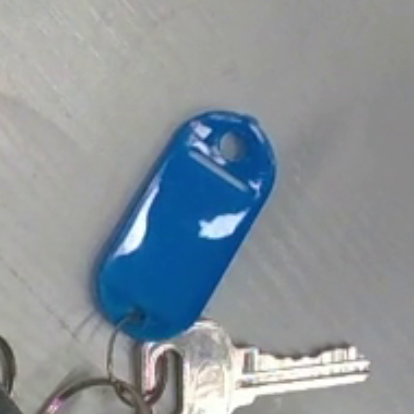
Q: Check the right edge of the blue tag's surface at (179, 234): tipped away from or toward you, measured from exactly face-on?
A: away
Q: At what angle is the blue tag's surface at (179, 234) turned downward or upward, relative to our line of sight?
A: 1 degree up
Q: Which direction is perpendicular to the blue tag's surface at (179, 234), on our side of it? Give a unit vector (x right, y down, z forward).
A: [0.46, -0.04, -0.88]
